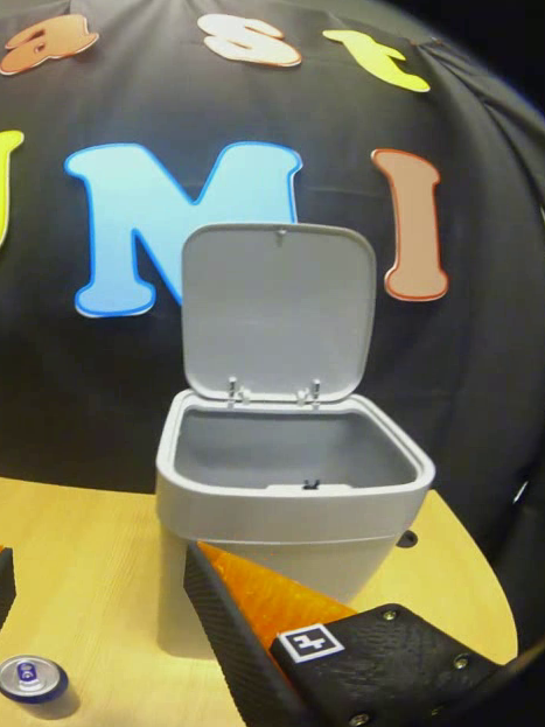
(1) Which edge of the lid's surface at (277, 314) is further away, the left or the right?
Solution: Right
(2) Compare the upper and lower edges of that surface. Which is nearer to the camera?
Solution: Upper
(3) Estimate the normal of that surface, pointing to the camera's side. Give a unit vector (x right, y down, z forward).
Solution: [0.12, 0.38, -0.92]
